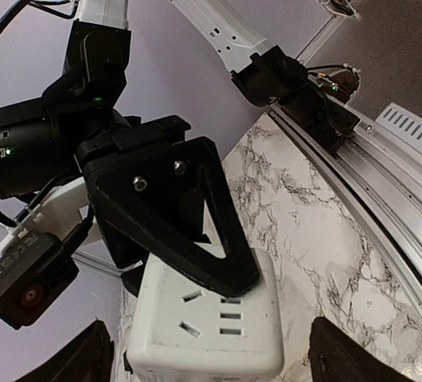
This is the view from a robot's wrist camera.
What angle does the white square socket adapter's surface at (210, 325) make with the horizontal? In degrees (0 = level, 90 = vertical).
58°
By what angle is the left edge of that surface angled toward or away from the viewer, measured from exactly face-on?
toward by 7°
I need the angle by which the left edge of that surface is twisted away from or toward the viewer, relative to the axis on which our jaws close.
toward by 7°
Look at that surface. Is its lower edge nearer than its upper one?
yep
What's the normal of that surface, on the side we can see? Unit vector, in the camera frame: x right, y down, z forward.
[0.10, -0.78, -0.61]
